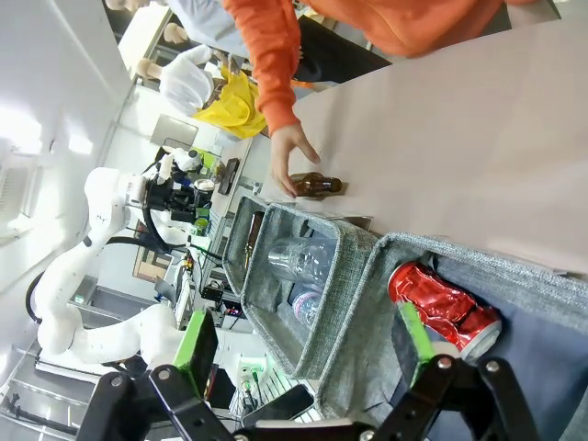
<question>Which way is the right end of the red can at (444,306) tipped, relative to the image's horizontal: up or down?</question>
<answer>Down</answer>
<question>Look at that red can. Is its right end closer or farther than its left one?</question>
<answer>Closer</answer>
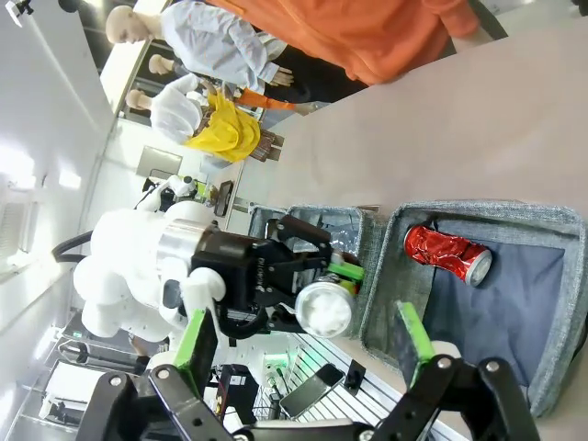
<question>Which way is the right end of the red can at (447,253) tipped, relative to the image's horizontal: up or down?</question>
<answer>Down</answer>
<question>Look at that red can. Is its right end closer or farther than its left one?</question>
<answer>Closer</answer>
